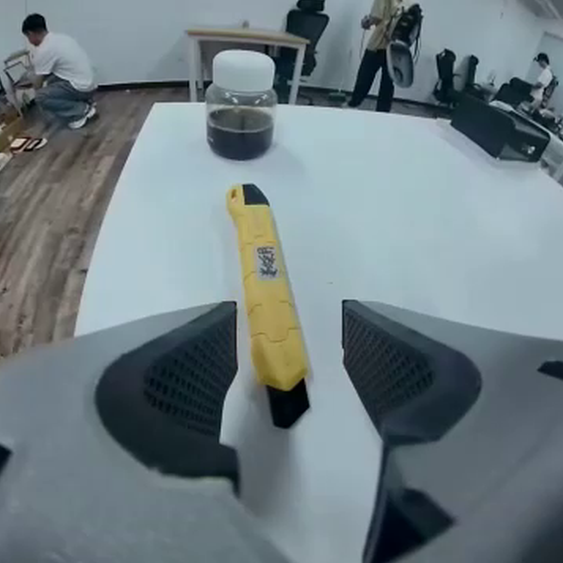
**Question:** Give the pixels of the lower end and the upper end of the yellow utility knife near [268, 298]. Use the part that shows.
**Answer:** [295, 425] and [249, 183]

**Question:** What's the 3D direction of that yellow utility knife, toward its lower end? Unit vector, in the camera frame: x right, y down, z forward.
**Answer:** (0.20, 0.90, -0.39)

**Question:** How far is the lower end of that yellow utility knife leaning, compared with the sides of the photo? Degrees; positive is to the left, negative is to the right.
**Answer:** -11

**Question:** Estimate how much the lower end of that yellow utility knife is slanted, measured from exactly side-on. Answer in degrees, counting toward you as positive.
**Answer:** 25

